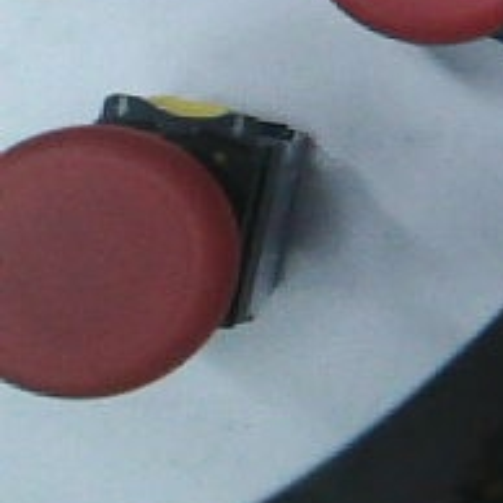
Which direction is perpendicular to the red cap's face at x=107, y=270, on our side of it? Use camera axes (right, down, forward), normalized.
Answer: x=-0.18, y=0.15, z=-0.97
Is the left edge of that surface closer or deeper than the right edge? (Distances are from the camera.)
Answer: Deeper.
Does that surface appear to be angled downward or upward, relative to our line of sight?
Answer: Down.
